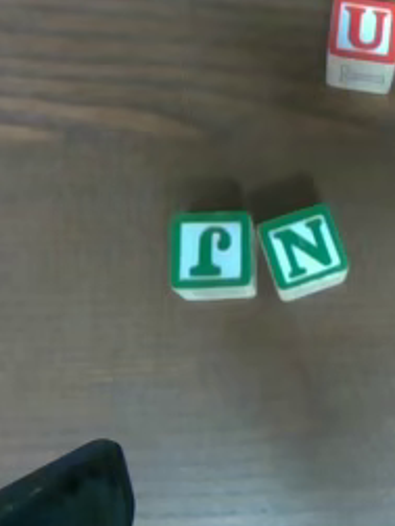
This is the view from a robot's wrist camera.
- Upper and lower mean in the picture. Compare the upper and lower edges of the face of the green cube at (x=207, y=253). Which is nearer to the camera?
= Lower
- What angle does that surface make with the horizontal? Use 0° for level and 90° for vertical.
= 2°
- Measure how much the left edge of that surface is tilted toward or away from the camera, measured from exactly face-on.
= Away by 8°
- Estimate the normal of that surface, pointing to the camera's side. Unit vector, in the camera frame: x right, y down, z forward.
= (-0.15, -0.16, -0.98)
